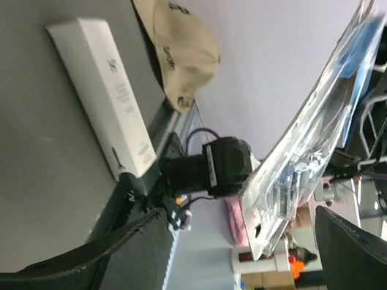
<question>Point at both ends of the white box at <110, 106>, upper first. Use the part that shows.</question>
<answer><75, 19> and <139, 178></answer>
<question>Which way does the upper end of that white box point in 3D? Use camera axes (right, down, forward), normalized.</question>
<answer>[-0.26, -0.92, -0.31]</answer>
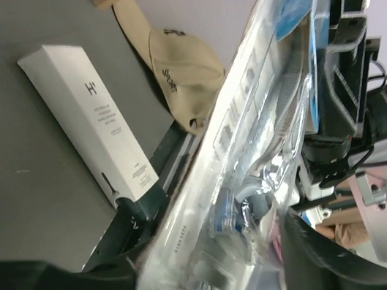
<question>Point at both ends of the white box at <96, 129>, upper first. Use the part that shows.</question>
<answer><44, 45> and <139, 199></answer>
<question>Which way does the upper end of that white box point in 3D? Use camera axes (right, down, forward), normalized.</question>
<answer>[-0.45, -0.88, -0.13]</answer>
